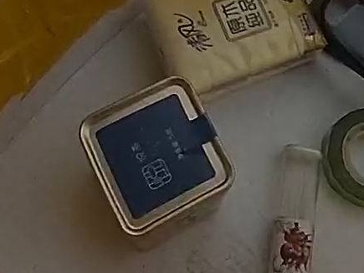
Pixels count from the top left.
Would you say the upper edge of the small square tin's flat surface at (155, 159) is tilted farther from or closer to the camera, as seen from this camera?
Farther from the camera.
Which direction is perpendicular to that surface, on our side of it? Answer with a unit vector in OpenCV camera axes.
x=0.04, y=-0.30, z=-0.95
